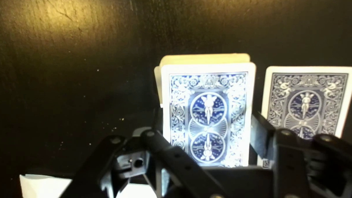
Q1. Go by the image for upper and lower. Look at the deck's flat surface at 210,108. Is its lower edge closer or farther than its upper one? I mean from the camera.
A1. farther

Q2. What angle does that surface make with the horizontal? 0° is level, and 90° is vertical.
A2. 1 deg

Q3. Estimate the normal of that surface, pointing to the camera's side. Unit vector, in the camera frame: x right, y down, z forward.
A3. [-0.04, 0.25, -0.97]

